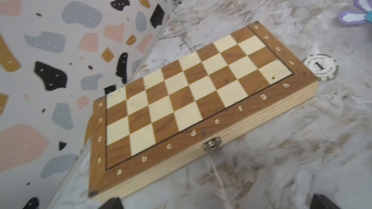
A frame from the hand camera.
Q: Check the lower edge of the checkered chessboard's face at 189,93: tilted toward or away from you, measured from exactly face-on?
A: Toward
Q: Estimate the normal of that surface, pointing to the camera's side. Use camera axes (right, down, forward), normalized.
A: x=-0.34, y=-0.59, z=-0.73
